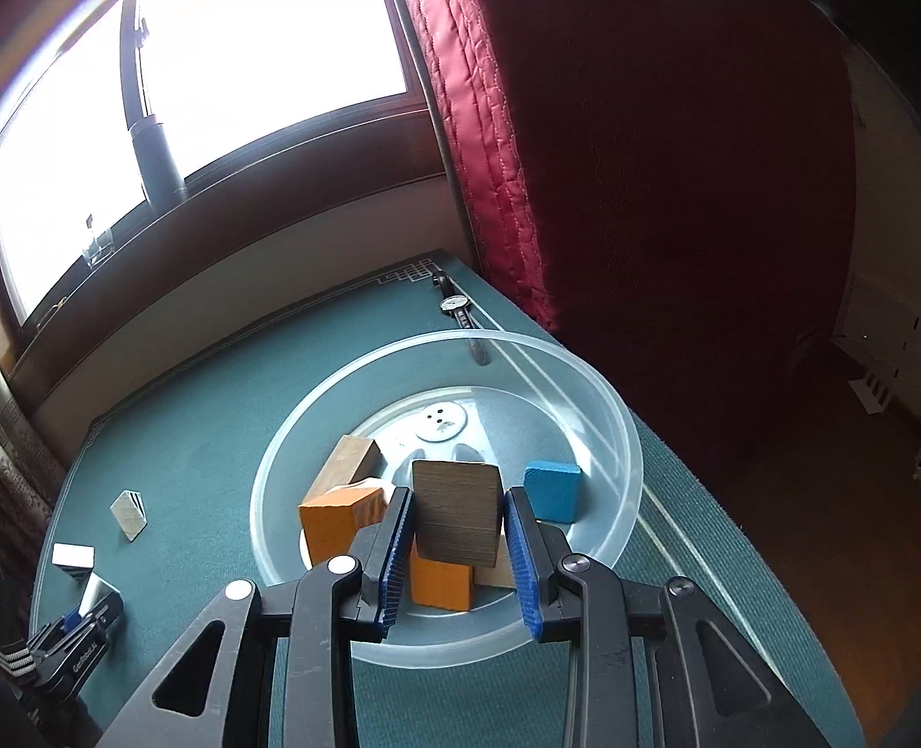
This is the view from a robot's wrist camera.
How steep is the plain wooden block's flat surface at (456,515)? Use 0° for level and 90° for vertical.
49 degrees

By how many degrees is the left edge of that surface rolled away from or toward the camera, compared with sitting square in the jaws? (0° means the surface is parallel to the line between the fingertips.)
away from the camera by 20 degrees

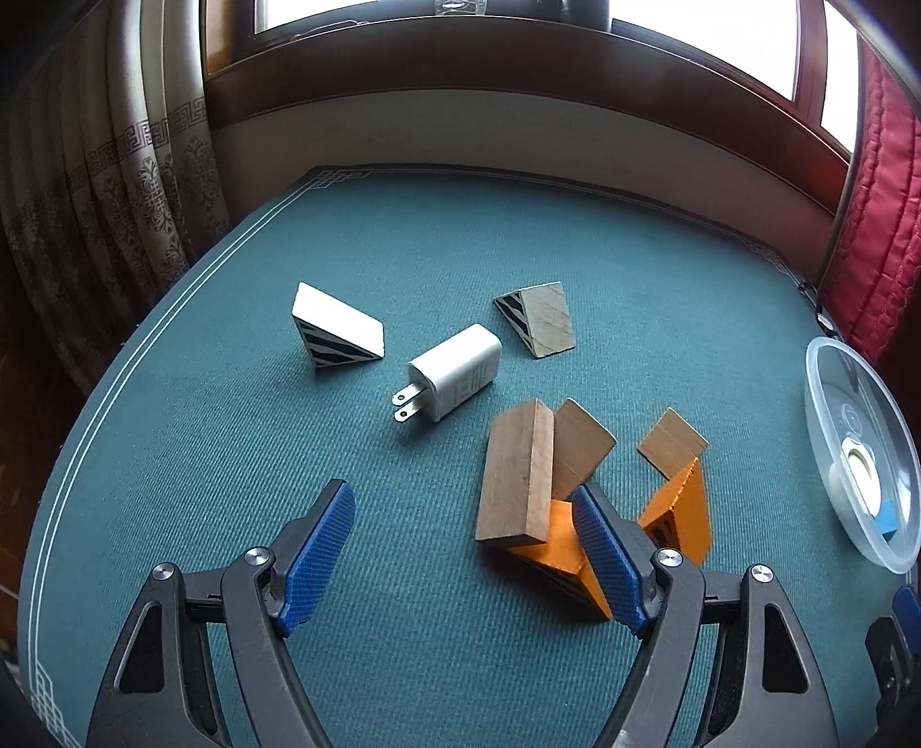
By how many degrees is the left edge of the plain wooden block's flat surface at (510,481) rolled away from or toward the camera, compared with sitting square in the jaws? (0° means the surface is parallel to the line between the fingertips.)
away from the camera by 47 degrees

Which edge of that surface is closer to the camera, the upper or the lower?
the lower edge

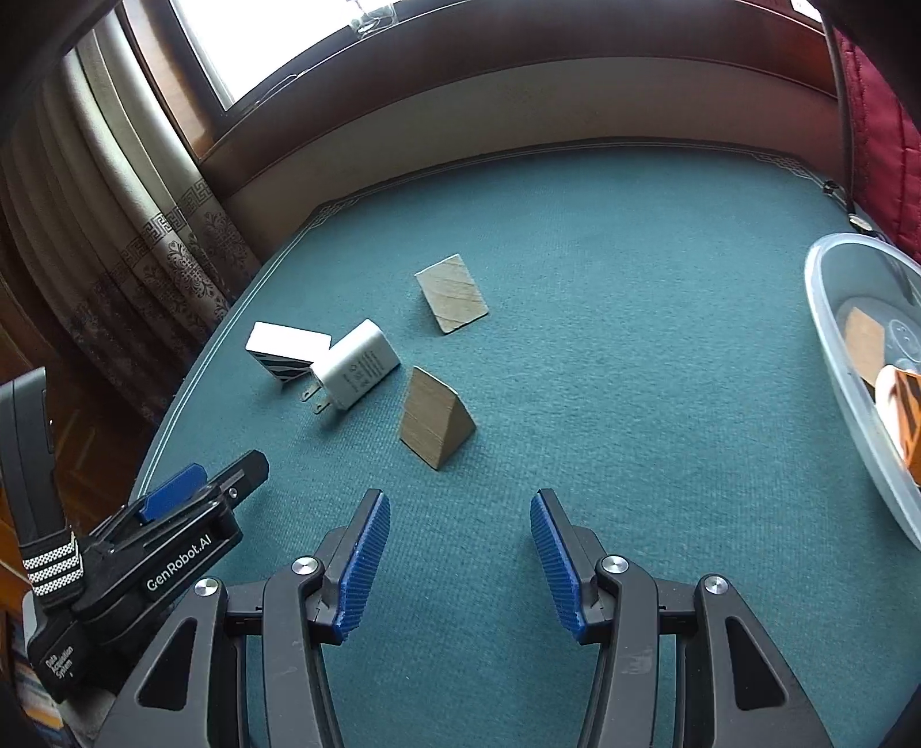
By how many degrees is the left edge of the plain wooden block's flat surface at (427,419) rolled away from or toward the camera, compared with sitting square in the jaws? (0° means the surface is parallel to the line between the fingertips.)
away from the camera by 45 degrees

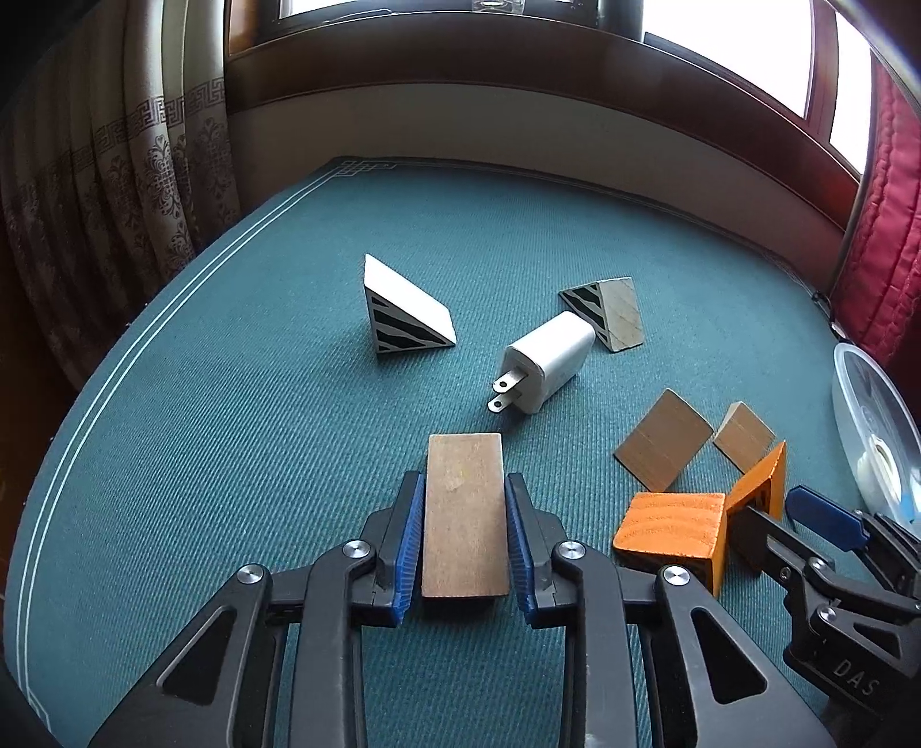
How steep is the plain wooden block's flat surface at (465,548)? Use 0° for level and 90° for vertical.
5 degrees

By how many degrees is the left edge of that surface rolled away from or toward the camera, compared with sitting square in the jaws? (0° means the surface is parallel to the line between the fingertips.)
away from the camera by 1 degree

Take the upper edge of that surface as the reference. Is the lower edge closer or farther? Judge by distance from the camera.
closer

